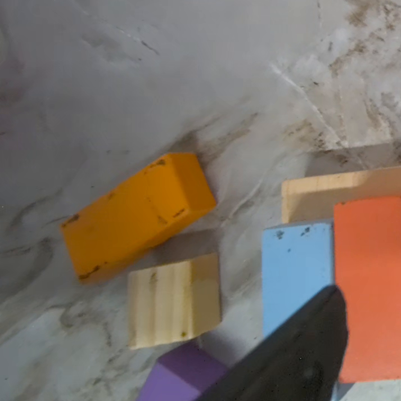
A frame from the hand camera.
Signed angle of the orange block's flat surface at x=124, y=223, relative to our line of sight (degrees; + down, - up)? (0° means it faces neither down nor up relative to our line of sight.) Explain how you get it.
Normal (right, down, forward): x=-0.70, y=0.06, z=-0.71
Result: 7
